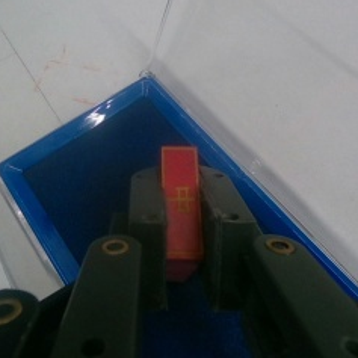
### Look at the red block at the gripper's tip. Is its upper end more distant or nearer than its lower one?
more distant

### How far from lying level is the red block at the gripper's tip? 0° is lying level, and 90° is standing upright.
1°

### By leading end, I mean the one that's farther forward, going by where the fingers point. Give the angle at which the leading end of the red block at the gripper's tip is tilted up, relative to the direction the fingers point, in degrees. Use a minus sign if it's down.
45

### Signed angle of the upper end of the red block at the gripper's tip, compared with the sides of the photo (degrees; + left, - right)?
2

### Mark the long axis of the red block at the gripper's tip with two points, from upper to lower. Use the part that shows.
(179,146) and (185,280)

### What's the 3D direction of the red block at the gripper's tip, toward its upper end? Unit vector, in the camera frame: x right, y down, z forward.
[-0.04, -0.90, 0.44]

